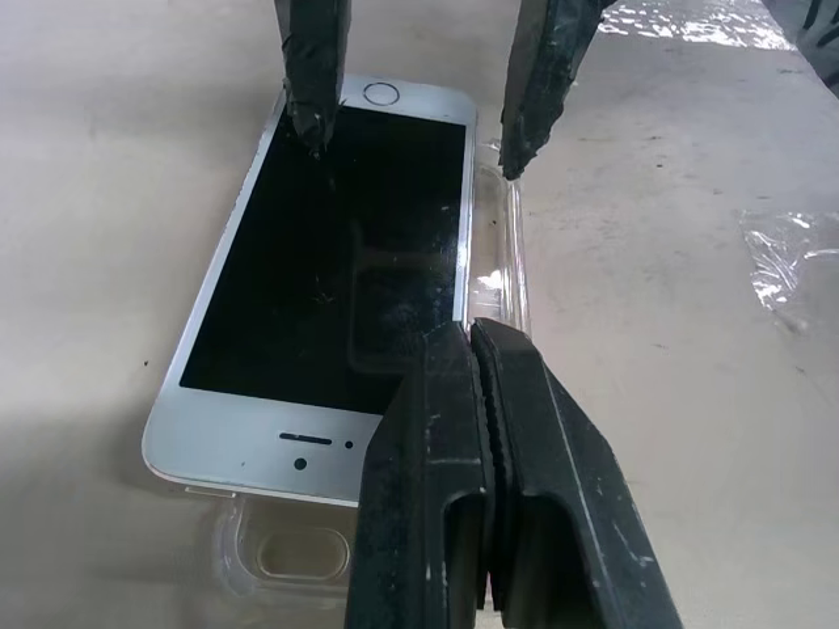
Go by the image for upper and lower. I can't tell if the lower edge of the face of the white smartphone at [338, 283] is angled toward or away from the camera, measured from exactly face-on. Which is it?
toward
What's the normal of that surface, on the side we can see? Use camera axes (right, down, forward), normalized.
x=0.10, y=-0.51, z=-0.85
